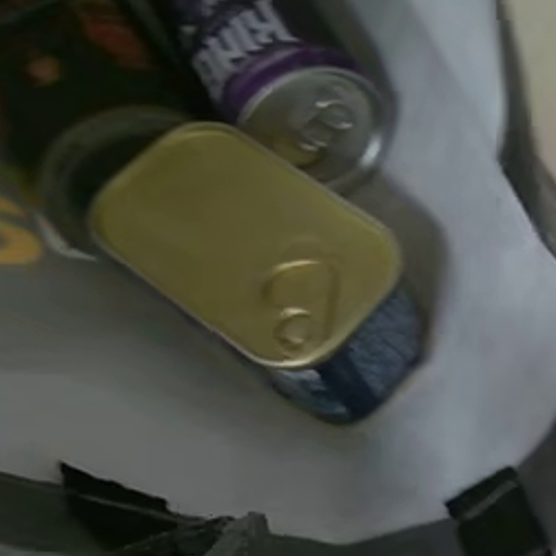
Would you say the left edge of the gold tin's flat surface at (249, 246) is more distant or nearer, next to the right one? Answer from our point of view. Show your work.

Normal (right, down, forward): (-0.37, -0.52, -0.77)
Result: More distant.

